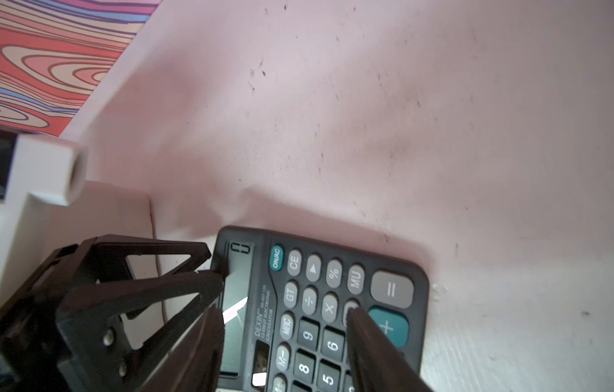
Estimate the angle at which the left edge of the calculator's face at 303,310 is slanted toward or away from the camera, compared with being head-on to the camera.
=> 22 degrees away from the camera.
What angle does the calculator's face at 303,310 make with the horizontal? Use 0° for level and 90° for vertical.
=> 7 degrees.
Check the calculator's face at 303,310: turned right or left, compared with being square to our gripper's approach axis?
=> Left.
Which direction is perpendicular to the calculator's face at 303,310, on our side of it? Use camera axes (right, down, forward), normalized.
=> x=-0.33, y=-0.08, z=-0.94
